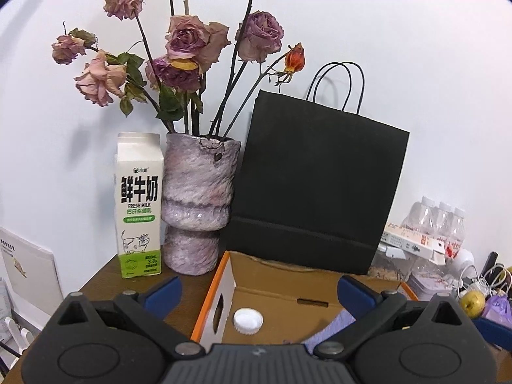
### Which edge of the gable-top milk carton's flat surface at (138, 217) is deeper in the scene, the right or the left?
right

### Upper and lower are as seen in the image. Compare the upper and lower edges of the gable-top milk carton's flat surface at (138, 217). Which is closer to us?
upper

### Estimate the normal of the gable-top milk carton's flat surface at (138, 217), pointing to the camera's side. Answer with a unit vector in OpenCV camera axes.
x=0.56, y=0.27, z=-0.78

